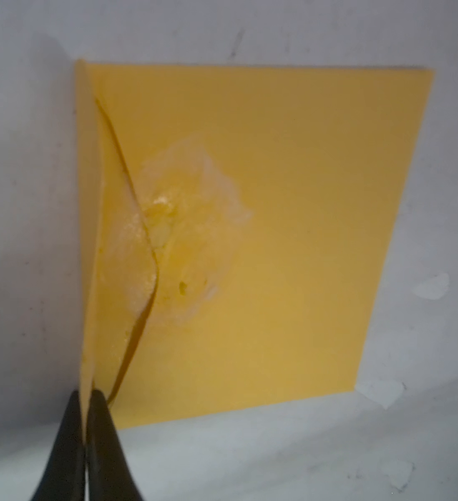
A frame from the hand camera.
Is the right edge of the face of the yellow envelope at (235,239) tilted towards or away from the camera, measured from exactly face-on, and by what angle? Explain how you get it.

Normal (right, down, forward): (0.57, 0.29, -0.77)
Result: Away by 37 degrees.

